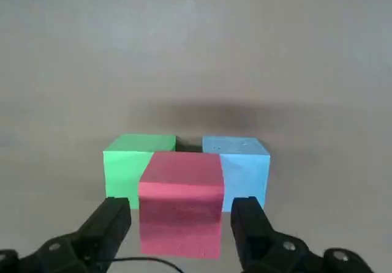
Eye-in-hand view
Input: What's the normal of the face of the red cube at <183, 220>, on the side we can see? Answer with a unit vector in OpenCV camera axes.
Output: (0.00, 0.25, -0.97)
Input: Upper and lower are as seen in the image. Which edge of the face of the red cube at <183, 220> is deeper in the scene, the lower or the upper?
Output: Lower.
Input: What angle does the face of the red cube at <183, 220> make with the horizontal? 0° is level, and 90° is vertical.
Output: 2 deg.
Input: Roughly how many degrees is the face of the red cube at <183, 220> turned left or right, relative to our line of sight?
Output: 3 deg left.
